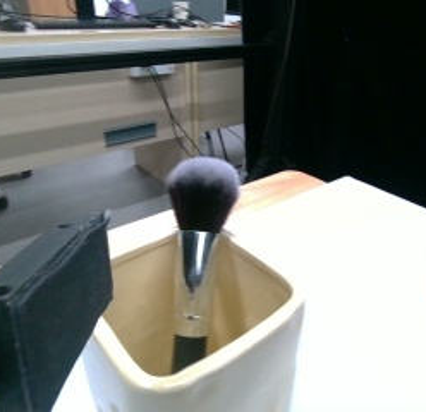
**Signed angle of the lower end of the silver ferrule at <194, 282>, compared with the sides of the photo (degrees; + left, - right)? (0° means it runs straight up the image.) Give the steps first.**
Ends: lower <191, 335>; upper <197, 231>
Result: 3

